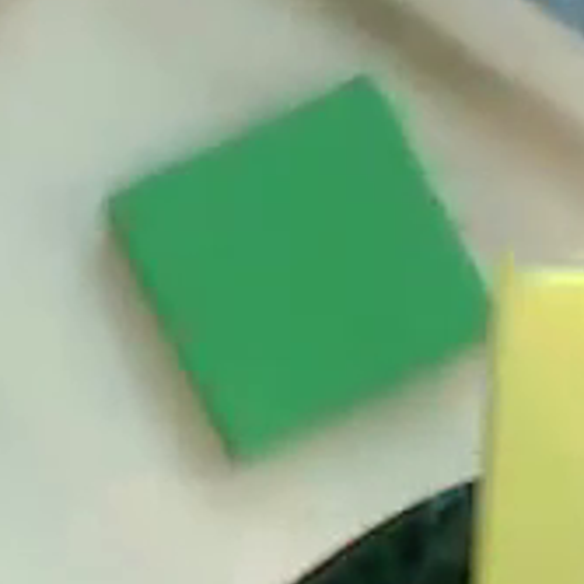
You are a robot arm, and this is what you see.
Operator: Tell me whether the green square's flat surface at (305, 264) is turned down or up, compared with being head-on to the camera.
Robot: up
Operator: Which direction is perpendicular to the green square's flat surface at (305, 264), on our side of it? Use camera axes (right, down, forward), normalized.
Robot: [-0.05, -0.19, -0.98]
